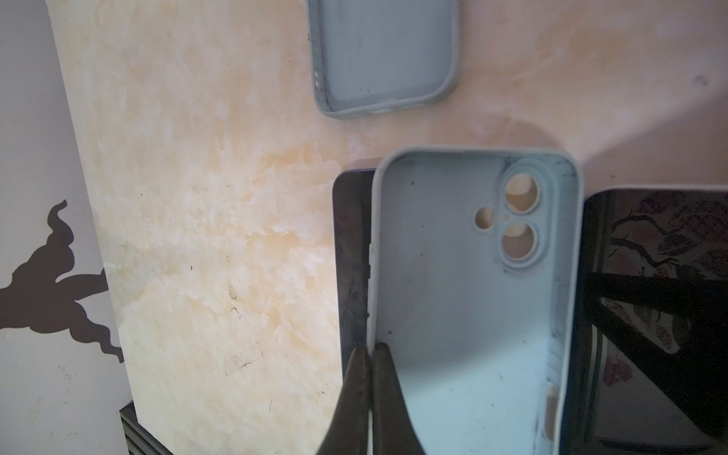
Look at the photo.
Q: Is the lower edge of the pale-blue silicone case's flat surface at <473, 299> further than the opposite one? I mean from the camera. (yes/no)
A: Yes.
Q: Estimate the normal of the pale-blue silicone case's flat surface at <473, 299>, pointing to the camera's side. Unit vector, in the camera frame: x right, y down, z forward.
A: x=0.04, y=0.16, z=-0.99
